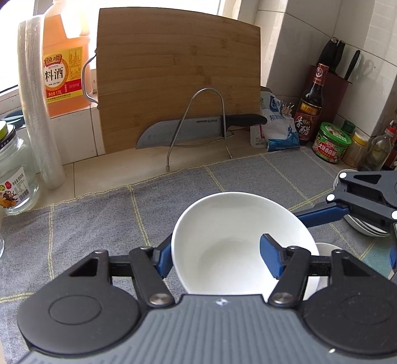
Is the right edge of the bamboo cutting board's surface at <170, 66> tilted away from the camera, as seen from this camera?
yep

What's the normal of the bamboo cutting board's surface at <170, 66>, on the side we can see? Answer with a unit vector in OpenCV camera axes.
(0.53, 0.33, -0.78)

